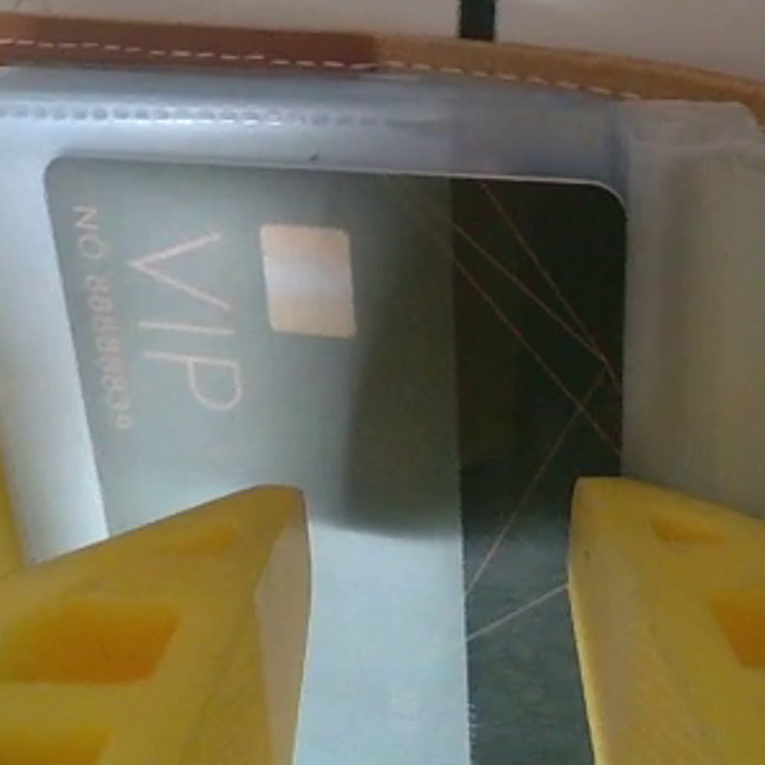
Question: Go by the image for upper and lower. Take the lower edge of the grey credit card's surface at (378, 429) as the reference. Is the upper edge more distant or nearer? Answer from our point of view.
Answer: Nearer.

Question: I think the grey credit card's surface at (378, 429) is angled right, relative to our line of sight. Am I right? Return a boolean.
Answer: False

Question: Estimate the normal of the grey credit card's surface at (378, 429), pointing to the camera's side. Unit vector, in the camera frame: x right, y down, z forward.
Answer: (-0.32, 0.53, -0.78)

